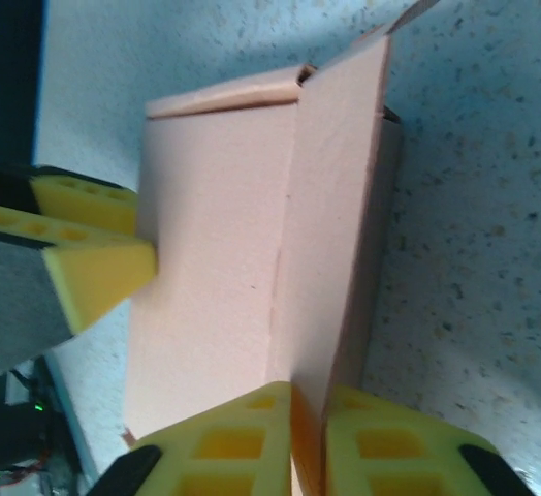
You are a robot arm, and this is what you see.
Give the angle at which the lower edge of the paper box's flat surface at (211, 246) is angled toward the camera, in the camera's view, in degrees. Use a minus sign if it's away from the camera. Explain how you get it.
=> Normal (right, down, forward): x=-0.79, y=0.02, z=-0.62
Result: -2
